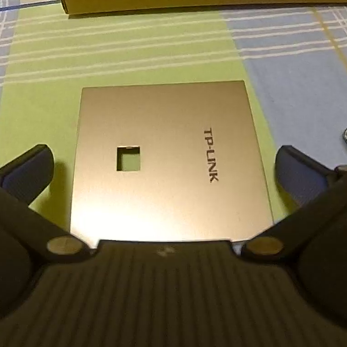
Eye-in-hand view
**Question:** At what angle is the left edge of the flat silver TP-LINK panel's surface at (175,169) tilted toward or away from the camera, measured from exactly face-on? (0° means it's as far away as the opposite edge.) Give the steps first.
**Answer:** Normal (right, down, forward): (0.01, -0.37, -0.93)
Result: Toward the camera by 1°

